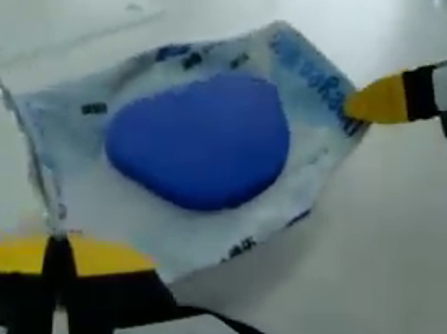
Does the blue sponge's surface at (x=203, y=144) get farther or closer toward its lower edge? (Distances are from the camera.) Closer.
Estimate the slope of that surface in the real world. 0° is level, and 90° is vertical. 7°.
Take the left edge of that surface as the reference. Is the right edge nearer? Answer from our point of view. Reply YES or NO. NO
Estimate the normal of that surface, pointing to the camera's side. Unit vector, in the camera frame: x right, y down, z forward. (0.35, -0.55, -0.75)
